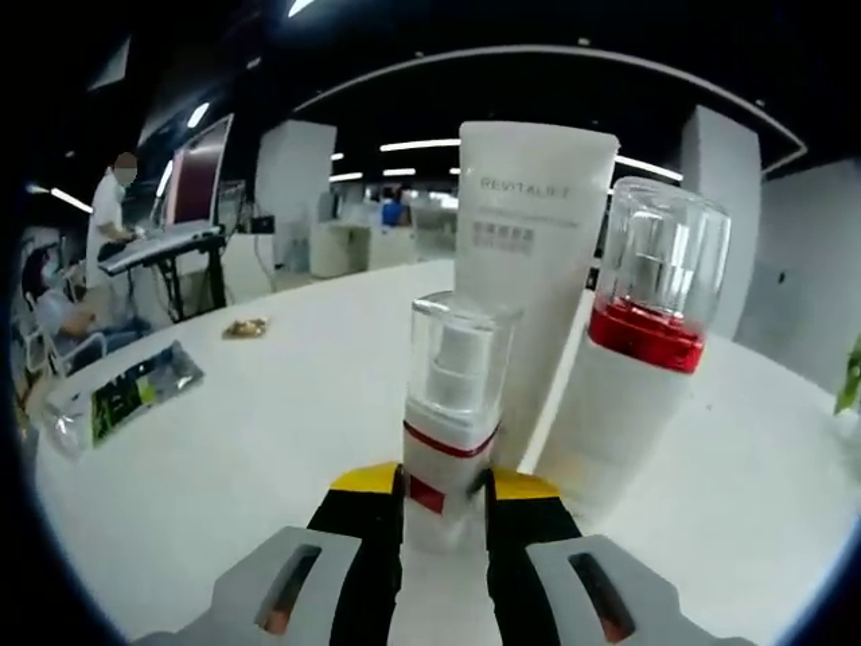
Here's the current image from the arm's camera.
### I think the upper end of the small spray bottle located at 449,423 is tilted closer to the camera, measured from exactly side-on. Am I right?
yes

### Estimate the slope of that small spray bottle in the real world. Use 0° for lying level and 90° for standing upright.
81 degrees

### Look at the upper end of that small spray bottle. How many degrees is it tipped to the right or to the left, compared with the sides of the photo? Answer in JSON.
{"direction": "right", "degrees": 9}

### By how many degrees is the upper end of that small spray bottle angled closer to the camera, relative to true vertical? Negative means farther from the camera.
-9

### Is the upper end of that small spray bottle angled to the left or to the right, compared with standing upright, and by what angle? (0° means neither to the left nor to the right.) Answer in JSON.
{"direction": "right", "degrees": 1}

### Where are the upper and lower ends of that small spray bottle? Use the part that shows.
468,294 and 428,550

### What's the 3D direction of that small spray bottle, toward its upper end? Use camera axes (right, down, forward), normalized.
x=0.11, y=-0.97, z=-0.22

